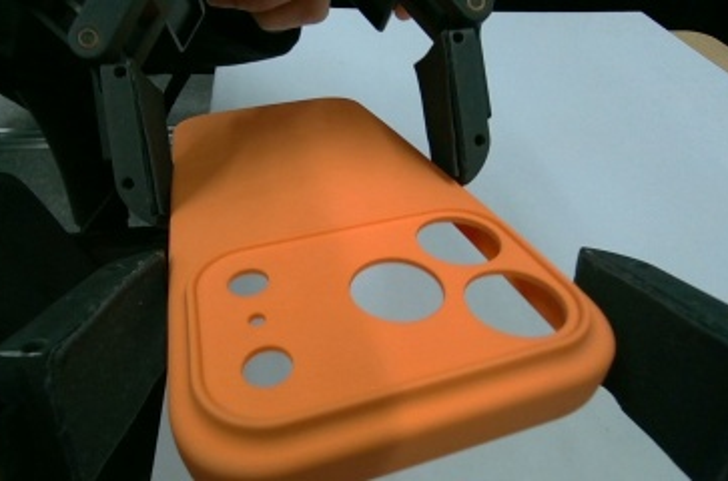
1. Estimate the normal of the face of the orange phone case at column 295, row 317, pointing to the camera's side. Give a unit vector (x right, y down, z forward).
(0.00, -0.81, -0.58)
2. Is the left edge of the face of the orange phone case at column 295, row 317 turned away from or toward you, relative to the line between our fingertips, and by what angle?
3° away.
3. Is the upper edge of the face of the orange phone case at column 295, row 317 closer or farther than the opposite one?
Farther.
